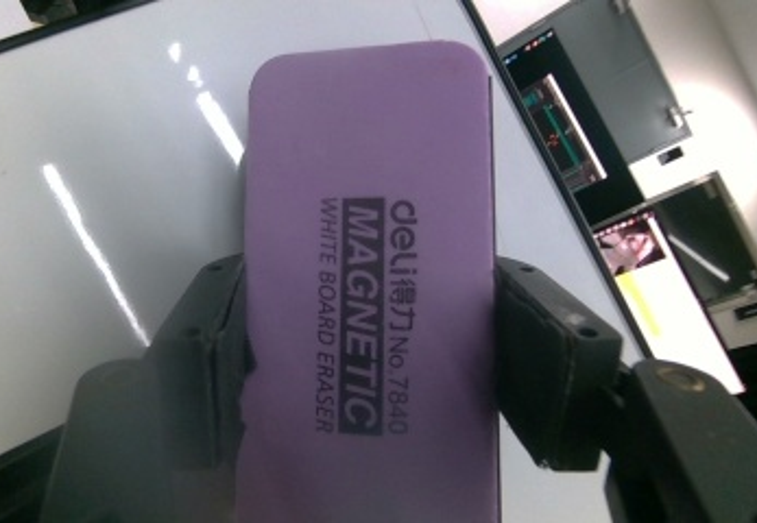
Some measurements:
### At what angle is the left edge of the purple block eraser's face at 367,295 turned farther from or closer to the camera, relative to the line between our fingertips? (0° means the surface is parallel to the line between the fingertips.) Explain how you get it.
Normal (right, down, forward): (-0.03, 0.00, -1.00)
Line between the fingertips: (0.99, 0.01, 0.12)
Result: Farther by 9 degrees

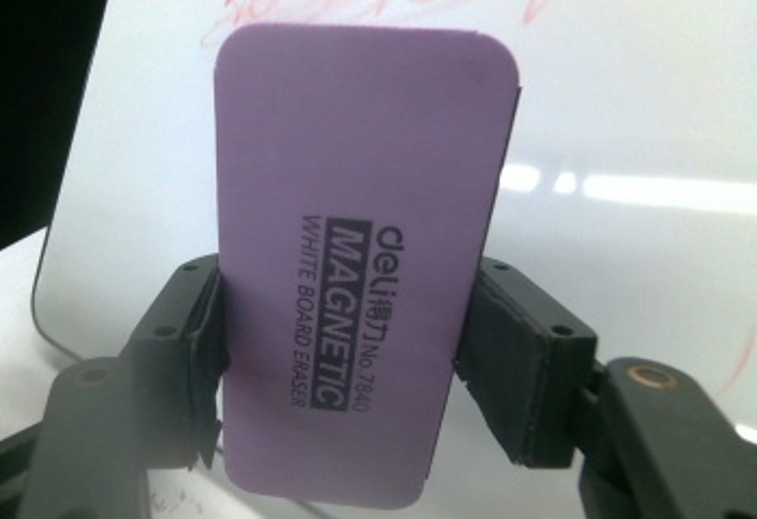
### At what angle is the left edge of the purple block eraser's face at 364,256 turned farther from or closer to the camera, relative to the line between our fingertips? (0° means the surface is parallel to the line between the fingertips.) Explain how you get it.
Normal (right, down, forward): (0.07, 0.34, -0.94)
Line between the fingertips: (0.98, 0.01, 0.18)
Result: Farther by 6 degrees

